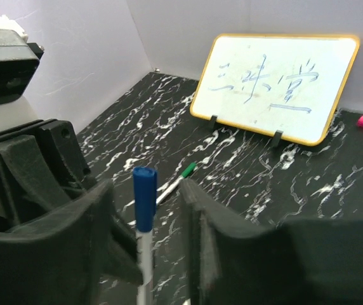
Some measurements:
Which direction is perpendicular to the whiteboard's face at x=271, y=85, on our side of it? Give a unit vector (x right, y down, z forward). [-0.50, -0.18, -0.85]
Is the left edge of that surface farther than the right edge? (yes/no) Yes.
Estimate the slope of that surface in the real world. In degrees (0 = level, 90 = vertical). 33°.
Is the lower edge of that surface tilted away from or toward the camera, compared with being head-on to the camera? Toward.
